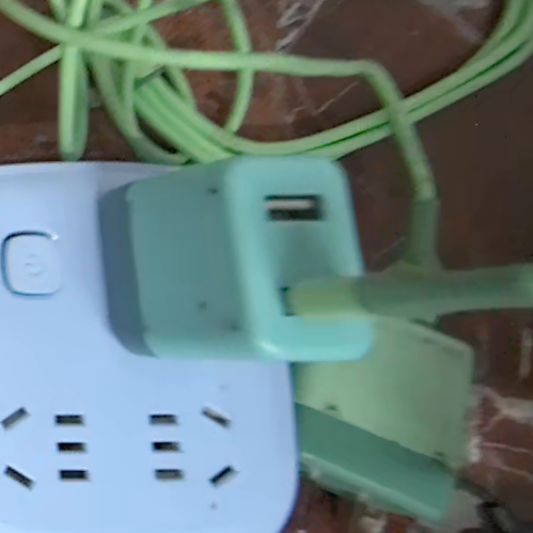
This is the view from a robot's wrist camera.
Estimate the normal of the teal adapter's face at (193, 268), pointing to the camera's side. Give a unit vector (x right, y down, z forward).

x=-0.73, y=0.06, z=-0.68

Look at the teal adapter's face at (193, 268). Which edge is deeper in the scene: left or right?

The left edge.

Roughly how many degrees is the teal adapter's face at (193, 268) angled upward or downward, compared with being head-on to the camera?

Downward by 6°.

